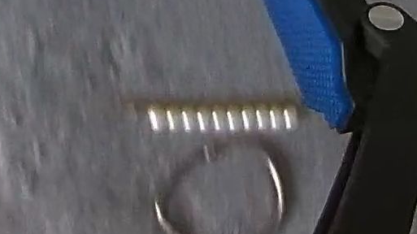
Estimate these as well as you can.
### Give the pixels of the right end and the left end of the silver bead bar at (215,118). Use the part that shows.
(305,116) and (125,114)

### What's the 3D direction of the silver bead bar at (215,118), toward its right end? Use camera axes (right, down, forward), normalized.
x=0.95, y=0.05, z=0.30

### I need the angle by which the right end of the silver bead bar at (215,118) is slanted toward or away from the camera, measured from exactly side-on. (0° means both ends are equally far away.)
away from the camera by 19 degrees

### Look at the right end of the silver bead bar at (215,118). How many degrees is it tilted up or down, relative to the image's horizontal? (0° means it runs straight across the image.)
down by 1 degree

